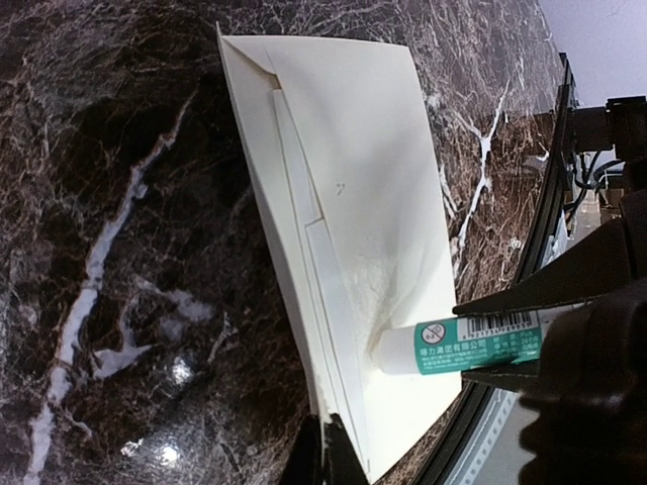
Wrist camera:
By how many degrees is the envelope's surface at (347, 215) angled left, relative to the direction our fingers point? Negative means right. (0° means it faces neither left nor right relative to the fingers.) -41
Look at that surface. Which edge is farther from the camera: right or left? The right edge.
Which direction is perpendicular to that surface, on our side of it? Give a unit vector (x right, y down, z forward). [0.64, 0.03, -0.77]
